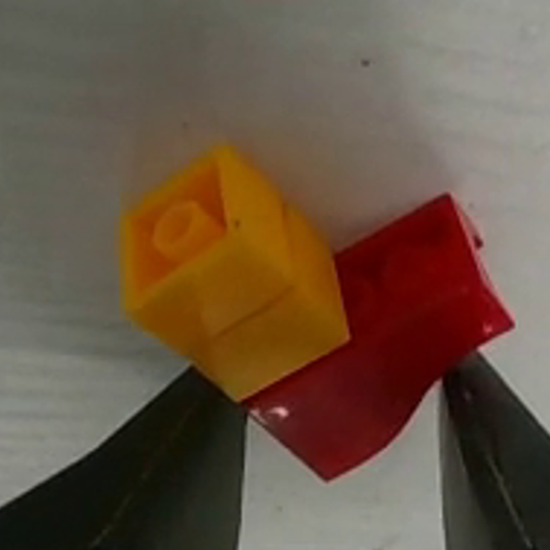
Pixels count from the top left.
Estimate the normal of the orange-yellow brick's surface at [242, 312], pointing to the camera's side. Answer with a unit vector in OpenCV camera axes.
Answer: x=0.08, y=0.65, z=-0.76
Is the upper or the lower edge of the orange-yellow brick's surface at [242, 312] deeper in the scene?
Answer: lower
